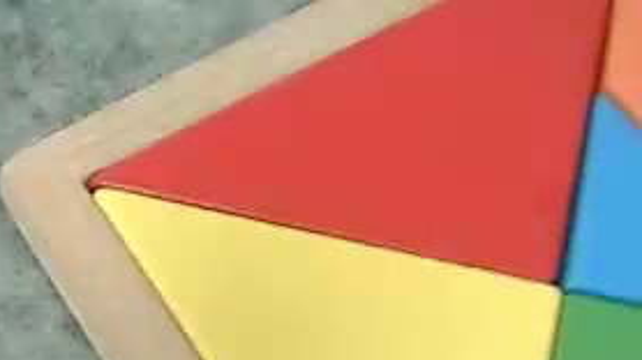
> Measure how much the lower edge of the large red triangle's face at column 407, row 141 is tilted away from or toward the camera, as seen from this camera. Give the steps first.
Normal (right, down, forward): x=0.25, y=-0.53, z=-0.81
Result: 35 degrees toward the camera
